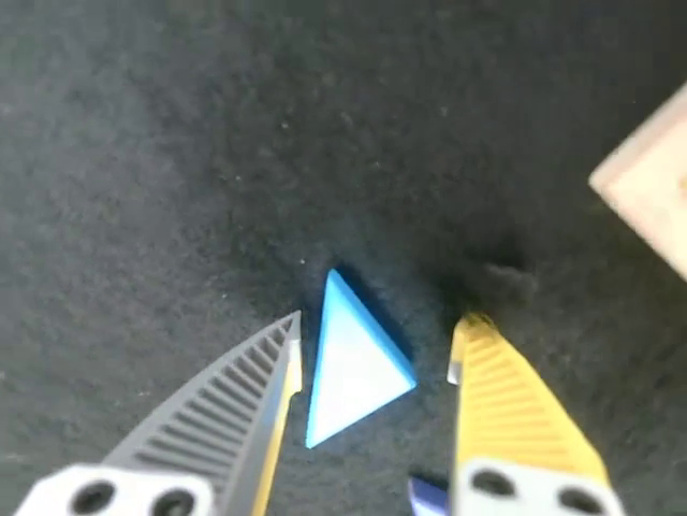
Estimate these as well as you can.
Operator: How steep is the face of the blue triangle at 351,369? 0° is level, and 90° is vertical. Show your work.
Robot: Normal (right, down, forward): x=-0.04, y=0.42, z=-0.91
Up: x=-0.02, y=0.41, z=-0.91
Result: 1 degree
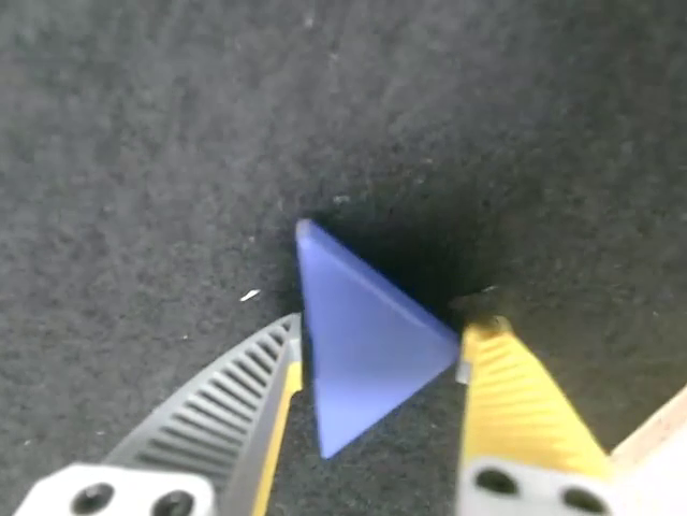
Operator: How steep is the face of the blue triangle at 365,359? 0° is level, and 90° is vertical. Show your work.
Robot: Normal (right, down, forward): x=0.08, y=0.56, z=-0.82
Up: x=0.04, y=0.51, z=-0.86
Result: 4 degrees
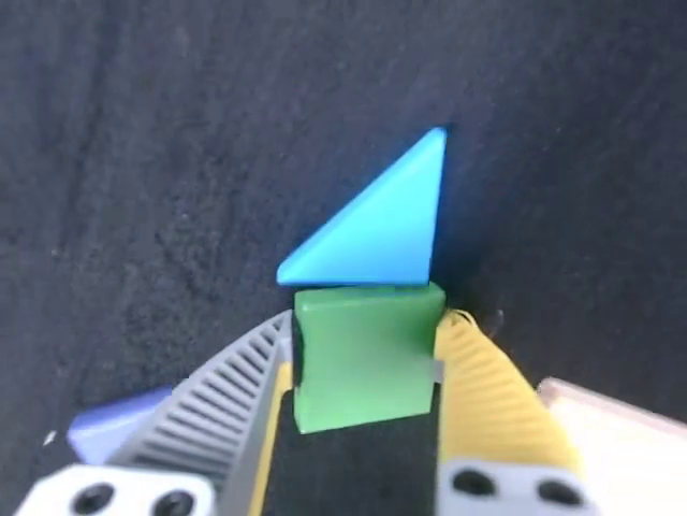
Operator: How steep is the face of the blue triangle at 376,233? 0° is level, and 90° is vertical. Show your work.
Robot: Normal (right, down, forward): x=0.07, y=0.45, z=-0.89
Up: x=0.04, y=0.42, z=-0.90
Result: 3 degrees
